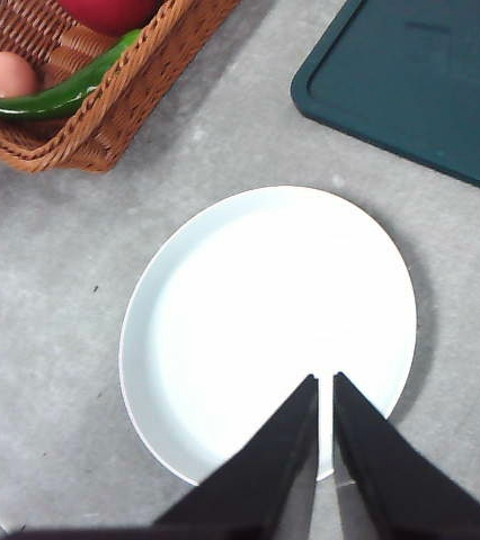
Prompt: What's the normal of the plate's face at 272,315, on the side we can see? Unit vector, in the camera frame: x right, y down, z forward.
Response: [-0.42, -0.32, -0.85]

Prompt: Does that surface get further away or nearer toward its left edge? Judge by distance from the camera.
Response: Further away

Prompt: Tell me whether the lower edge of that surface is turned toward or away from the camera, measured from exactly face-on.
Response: Toward

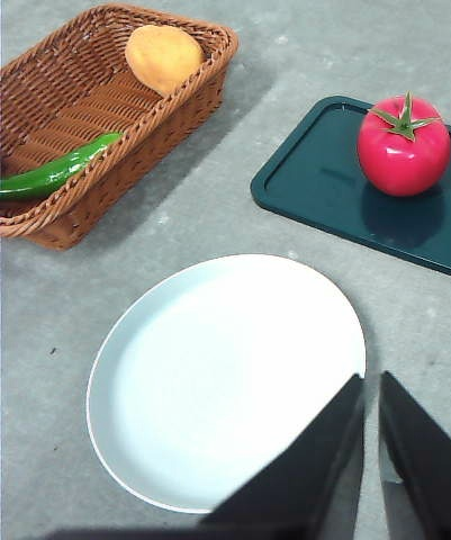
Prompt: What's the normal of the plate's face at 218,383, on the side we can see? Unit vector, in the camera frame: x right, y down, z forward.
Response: [-0.25, -0.57, -0.78]

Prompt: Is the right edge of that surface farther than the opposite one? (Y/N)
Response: N

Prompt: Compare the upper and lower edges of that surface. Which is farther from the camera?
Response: Upper

